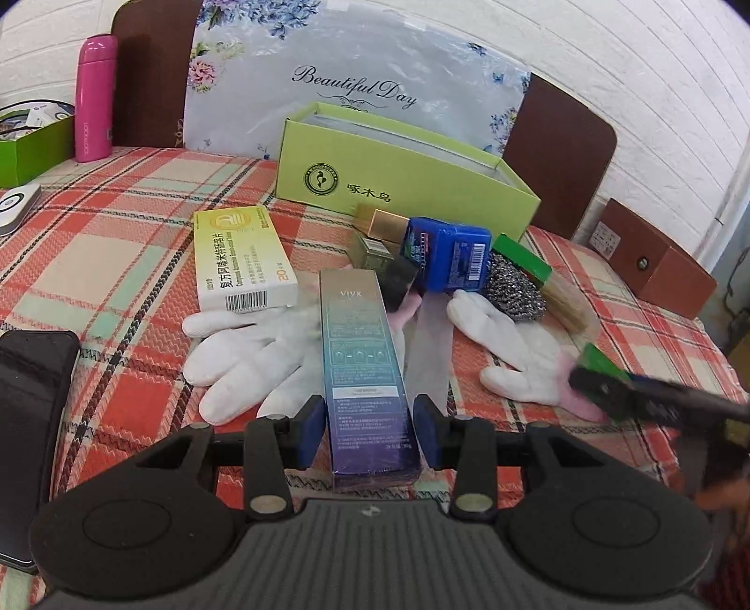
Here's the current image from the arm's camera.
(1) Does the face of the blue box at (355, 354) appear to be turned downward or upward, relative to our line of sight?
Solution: Up
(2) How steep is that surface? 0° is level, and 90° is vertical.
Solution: 13 deg
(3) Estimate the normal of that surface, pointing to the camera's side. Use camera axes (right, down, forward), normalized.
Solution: (0.05, -0.76, -0.65)
